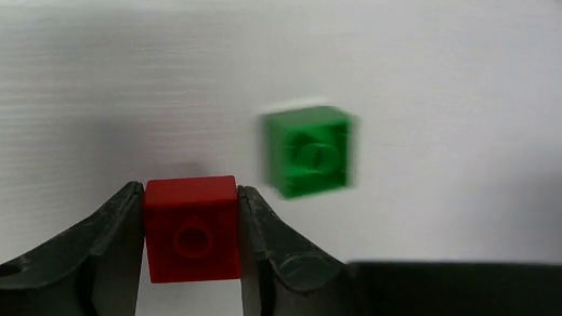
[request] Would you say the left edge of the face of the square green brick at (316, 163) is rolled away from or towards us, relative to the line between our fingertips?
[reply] Towards
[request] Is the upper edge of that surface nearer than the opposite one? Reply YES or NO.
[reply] YES
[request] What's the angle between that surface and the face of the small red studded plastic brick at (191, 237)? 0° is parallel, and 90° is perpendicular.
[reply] 13 degrees
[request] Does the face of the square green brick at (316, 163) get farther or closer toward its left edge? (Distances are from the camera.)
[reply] Closer
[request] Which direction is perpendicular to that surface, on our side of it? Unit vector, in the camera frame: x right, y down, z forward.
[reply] (0.38, 0.30, -0.88)
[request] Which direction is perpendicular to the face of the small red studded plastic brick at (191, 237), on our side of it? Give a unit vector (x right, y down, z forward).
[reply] (0.18, 0.41, -0.90)
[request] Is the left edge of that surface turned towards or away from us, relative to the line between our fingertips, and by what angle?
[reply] Towards by 2 degrees
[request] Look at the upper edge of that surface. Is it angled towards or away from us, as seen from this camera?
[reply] Towards
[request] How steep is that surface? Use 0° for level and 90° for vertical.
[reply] 13 degrees
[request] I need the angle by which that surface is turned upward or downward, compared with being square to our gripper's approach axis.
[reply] Up by 28 degrees
